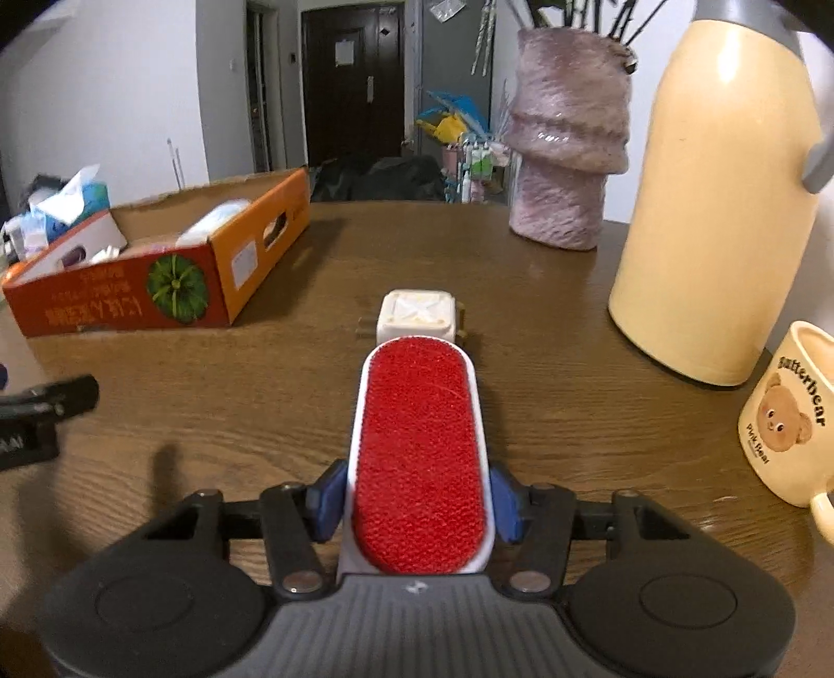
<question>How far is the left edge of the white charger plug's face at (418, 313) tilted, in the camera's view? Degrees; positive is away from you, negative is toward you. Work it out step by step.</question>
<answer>Normal (right, down, forward): x=-0.01, y=-0.80, z=-0.61
Result: 1</answer>
